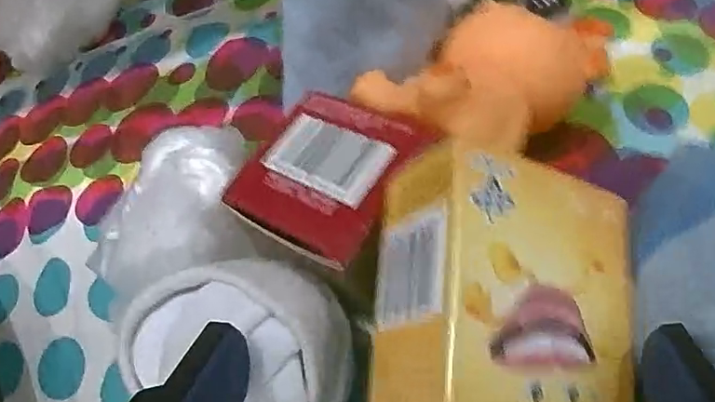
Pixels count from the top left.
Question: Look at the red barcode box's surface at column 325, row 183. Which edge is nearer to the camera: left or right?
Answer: right

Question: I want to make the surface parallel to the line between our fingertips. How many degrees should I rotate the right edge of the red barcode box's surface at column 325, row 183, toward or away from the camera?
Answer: turn it away from the camera by 8 degrees

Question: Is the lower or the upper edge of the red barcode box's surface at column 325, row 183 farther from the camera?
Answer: upper

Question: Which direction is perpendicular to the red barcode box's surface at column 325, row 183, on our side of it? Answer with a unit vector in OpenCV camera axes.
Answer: x=-0.25, y=-0.53, z=-0.81

